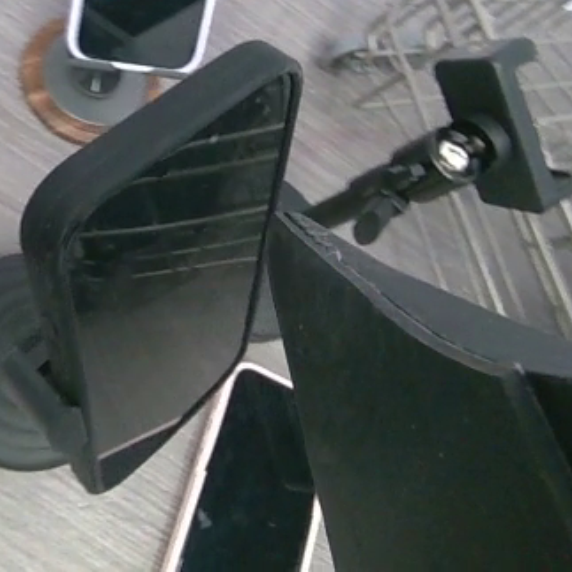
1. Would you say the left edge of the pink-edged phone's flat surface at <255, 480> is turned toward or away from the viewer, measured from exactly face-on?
Toward.
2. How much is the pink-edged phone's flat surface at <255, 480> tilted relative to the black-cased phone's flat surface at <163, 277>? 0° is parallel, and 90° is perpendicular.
60 degrees.
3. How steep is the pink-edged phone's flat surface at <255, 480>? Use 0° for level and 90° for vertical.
0 degrees.
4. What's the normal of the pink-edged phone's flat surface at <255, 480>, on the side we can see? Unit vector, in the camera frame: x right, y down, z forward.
(0.53, -0.19, -0.83)
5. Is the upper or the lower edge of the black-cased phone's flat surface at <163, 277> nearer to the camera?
Upper.
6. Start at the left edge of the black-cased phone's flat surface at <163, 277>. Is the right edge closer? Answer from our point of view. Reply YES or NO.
NO
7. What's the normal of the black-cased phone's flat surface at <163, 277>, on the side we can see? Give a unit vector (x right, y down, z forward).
(0.77, 0.59, -0.25)
